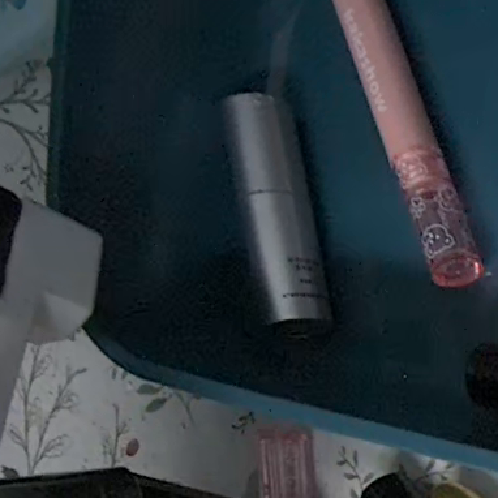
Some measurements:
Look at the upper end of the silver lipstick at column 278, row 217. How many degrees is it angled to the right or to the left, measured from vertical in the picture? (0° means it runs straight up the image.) 12 degrees left.
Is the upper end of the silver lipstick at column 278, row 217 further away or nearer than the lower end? Further away.
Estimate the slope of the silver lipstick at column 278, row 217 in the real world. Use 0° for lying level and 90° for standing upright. 1 degree.
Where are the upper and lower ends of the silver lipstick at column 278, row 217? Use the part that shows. column 251, row 92 and column 303, row 333
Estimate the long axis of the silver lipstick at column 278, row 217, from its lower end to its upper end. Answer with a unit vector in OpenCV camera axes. (-0.11, -0.93, 0.36)
